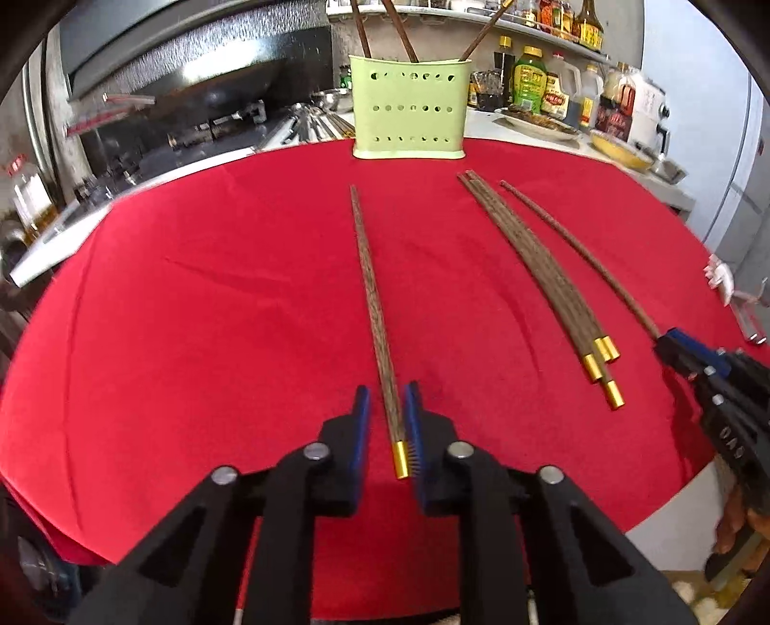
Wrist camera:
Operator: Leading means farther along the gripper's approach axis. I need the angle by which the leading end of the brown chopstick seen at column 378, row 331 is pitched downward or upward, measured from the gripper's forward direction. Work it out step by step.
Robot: Ends: upper column 352, row 185; lower column 406, row 477
Axis, lower to upper (right, down, forward): x=-0.16, y=-0.75, z=0.64
Fingers: x=-0.01, y=-0.23, z=0.97
Result: upward by 36 degrees
